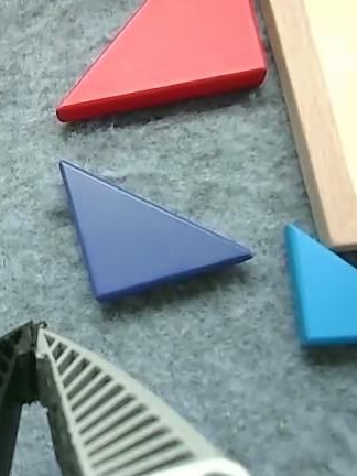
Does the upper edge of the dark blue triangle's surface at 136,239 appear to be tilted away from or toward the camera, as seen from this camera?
away from the camera
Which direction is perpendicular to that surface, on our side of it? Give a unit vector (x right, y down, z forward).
x=0.03, y=-0.29, z=-0.96
